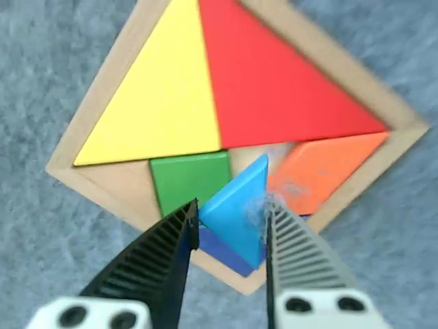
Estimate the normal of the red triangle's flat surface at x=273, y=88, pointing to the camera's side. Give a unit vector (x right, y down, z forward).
[-0.06, 0.36, -0.93]
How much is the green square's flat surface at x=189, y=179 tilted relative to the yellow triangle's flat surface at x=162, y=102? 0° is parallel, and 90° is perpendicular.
3°
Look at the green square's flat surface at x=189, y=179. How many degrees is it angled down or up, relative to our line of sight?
down by 27°
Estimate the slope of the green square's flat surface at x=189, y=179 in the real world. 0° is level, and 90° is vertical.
2°
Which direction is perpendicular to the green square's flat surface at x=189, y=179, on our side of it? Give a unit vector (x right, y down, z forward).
[-0.06, 0.41, -0.91]
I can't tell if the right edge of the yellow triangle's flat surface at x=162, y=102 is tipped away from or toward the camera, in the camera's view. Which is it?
toward
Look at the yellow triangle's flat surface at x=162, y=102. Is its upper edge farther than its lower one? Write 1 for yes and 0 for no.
0
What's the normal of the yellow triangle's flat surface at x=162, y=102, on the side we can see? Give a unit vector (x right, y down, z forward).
[-0.07, 0.36, -0.93]
